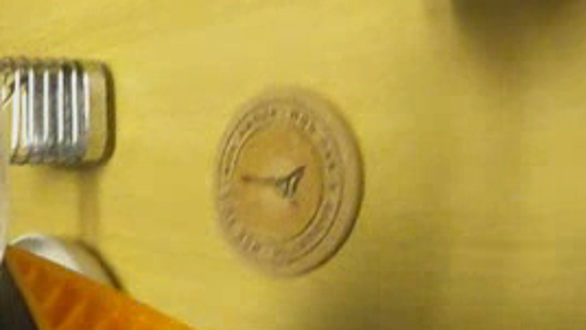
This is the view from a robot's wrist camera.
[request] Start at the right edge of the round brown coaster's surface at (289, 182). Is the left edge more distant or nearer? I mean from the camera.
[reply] More distant.
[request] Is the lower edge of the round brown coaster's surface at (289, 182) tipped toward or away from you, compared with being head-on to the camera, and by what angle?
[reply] Away by 3°.
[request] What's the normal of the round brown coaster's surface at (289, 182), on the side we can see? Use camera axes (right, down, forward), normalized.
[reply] x=-0.69, y=0.03, z=-0.72
